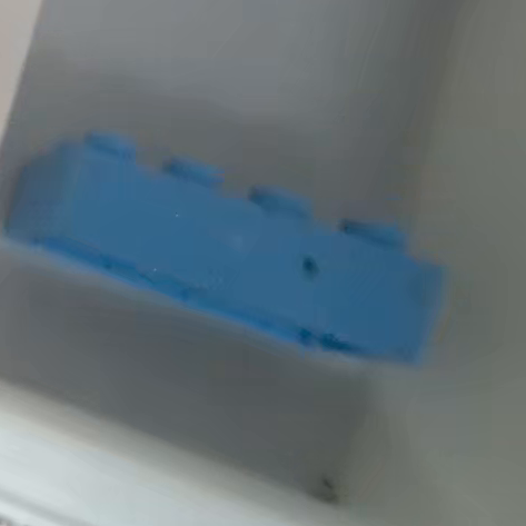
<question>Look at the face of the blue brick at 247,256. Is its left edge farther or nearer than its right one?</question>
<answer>Nearer</answer>
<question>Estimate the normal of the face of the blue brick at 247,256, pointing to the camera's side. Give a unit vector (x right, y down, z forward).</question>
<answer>(0.47, -0.01, -0.88)</answer>
